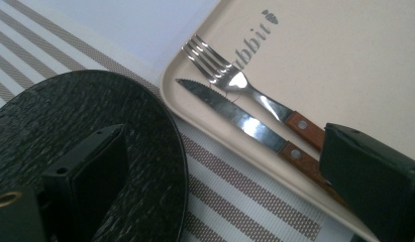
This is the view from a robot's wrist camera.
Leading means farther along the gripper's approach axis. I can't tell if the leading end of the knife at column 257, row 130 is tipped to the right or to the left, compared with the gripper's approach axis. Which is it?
To the left.
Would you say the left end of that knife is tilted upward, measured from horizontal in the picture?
Yes.
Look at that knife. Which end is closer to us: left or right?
The right end.
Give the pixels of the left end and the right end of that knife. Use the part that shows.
column 179, row 75 and column 352, row 198
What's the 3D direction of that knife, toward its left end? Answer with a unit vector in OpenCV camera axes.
x=-0.73, y=-0.57, z=0.39
